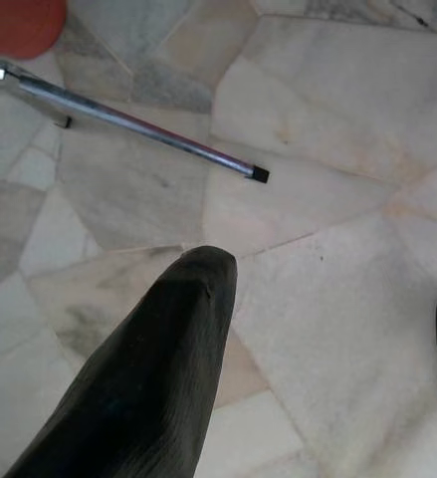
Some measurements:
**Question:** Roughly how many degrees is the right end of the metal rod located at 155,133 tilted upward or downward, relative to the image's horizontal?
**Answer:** 21° down

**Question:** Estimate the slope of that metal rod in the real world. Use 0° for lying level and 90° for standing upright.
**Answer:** 52°

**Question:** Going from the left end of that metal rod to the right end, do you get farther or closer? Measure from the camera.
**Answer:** Farther

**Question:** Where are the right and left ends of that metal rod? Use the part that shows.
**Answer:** 268,176 and 6,75

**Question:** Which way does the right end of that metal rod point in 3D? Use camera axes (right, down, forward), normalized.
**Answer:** x=0.85, y=0.21, z=0.48

